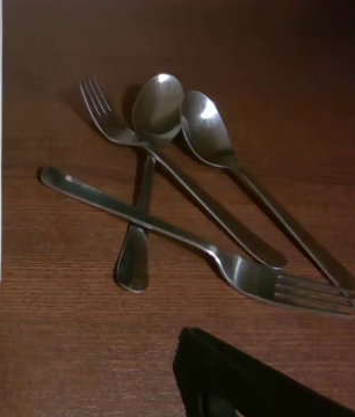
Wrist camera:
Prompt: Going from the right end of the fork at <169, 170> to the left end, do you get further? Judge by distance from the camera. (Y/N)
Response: Y

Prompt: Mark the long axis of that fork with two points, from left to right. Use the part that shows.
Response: <73, 89> and <282, 266>

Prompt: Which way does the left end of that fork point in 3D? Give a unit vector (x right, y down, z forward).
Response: x=-0.71, y=-0.70, z=0.13

